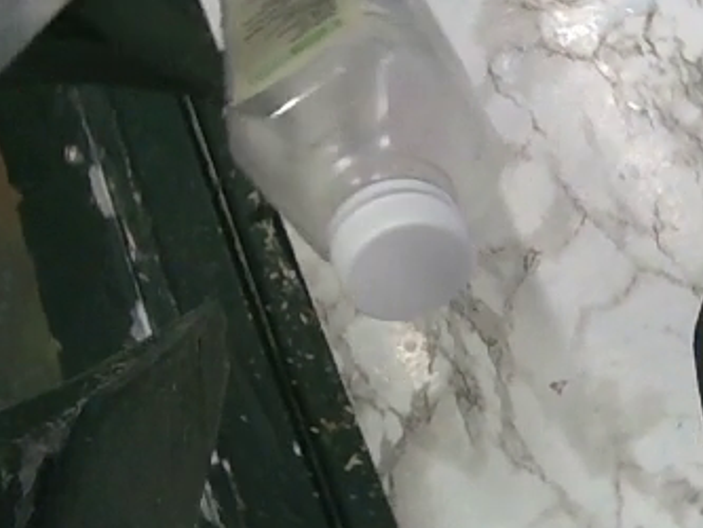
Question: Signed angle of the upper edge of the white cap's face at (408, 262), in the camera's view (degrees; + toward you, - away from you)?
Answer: 37

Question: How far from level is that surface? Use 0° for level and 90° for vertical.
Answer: 56 degrees.

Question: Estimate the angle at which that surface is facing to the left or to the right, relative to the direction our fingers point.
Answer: To the right by 22 degrees.

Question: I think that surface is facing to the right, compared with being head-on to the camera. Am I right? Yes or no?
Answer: Yes.

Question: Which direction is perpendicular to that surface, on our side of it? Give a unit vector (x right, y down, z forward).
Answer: [0.23, 0.58, -0.78]

